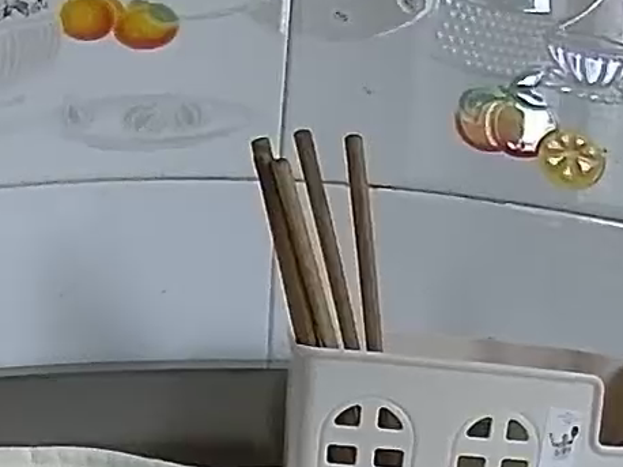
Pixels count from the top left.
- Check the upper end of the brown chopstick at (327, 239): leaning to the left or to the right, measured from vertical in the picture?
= left
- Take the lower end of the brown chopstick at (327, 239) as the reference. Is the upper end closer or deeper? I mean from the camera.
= closer
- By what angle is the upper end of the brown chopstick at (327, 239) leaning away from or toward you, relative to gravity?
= toward by 23°
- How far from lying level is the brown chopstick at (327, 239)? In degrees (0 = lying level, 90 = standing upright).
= 63°
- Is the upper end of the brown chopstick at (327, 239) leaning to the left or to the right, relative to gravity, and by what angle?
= left by 16°
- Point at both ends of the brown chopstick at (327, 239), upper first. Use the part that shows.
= (302, 129) and (352, 350)
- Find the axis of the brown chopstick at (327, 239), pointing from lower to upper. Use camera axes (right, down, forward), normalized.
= [-0.20, -0.89, -0.41]
